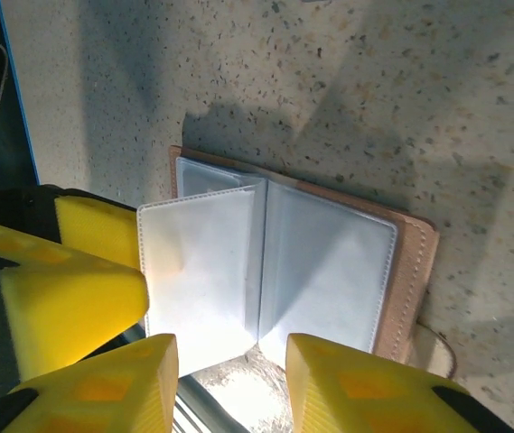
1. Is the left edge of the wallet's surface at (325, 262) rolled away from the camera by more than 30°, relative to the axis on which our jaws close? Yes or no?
Yes.
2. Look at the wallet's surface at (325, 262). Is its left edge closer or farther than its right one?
Farther.
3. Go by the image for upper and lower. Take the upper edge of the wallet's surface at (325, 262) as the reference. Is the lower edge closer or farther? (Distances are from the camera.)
Farther.
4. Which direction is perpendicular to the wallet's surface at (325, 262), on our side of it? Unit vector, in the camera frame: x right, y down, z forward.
x=-0.70, y=0.22, z=-0.68
